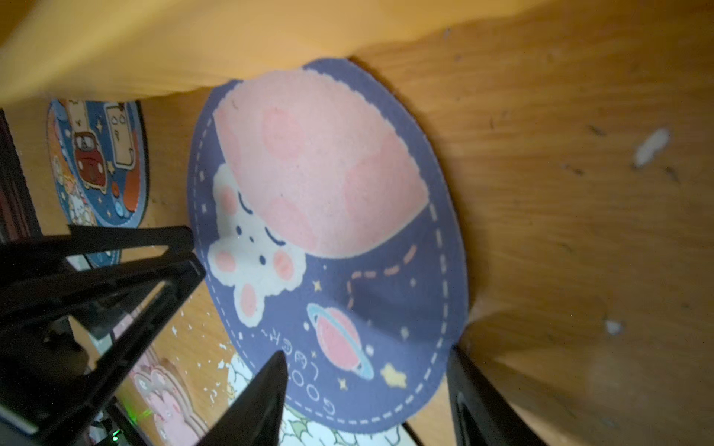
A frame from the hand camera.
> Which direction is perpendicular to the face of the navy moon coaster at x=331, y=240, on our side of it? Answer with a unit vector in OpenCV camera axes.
[-0.50, 0.23, -0.84]
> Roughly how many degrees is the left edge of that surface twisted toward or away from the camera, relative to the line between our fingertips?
away from the camera by 29 degrees
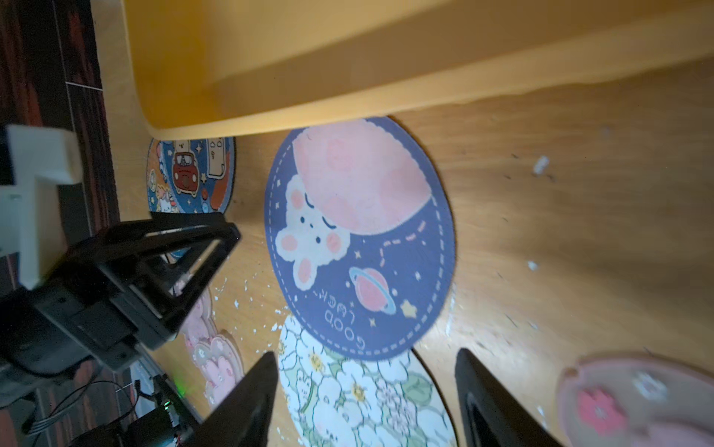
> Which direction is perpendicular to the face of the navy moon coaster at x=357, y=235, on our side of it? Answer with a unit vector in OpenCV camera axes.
[-0.57, 0.14, -0.81]
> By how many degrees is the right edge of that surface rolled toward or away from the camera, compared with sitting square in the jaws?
toward the camera by 34 degrees
